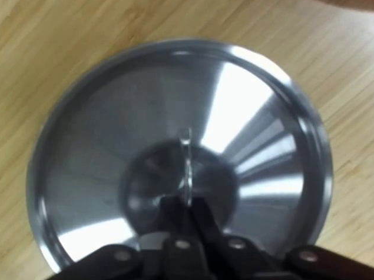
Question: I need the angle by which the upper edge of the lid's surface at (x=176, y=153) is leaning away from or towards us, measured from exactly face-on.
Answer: Towards by 8 deg

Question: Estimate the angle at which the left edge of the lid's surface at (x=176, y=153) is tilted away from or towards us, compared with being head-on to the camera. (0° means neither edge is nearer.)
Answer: Towards by 7 deg

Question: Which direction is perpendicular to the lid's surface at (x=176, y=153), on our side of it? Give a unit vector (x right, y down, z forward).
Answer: x=0.14, y=0.11, z=-0.98

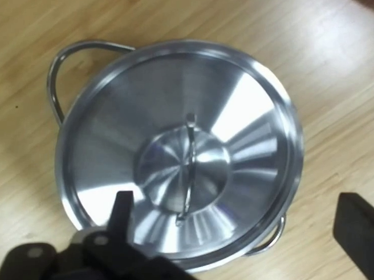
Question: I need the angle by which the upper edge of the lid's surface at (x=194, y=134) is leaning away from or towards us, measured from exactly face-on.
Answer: Towards by 13 deg

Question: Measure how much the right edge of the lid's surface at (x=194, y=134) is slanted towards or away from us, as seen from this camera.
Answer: Away by 7 deg

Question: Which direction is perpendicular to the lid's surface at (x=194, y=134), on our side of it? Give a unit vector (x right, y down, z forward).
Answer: x=0.10, y=0.23, z=-0.97

